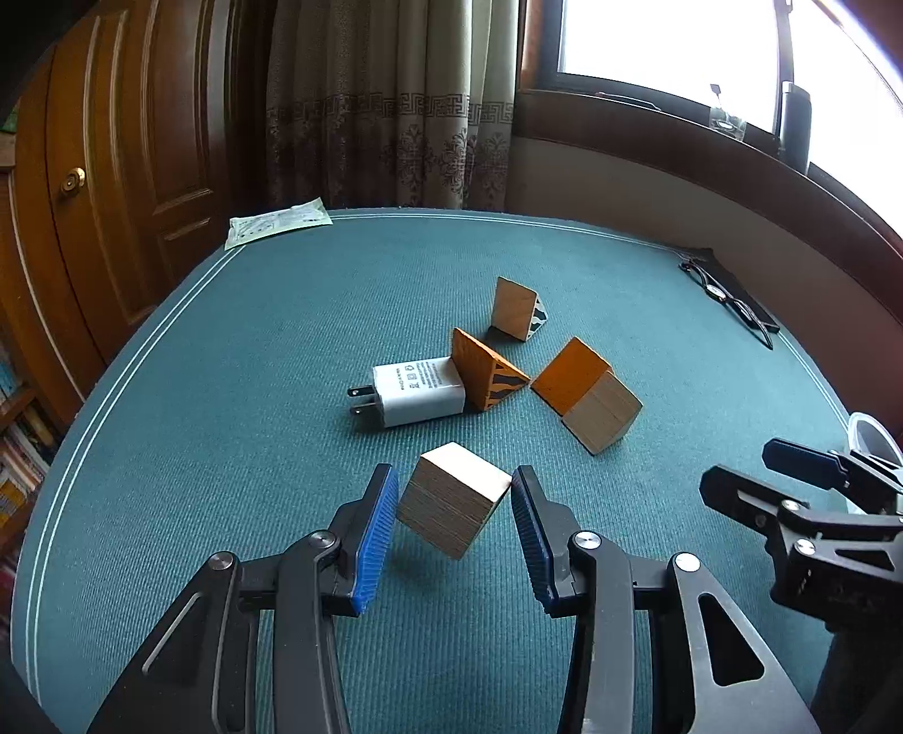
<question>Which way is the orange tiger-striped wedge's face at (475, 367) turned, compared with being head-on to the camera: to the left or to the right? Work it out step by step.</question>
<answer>Normal (right, down, forward): x=-0.74, y=0.40, z=-0.54
Result: Left</answer>
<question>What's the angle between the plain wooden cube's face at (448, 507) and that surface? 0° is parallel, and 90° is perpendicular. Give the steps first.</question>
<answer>Normal (right, down, forward): x=-0.45, y=0.10, z=-0.89
Other normal: x=-0.74, y=0.40, z=-0.54
Result: 32 degrees</answer>
